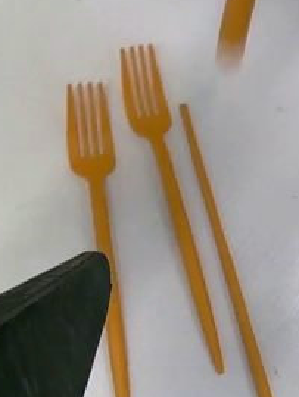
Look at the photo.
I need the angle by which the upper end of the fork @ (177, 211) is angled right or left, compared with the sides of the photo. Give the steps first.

Ends: upper (131, 47); lower (223, 372)
Result: 16 degrees left

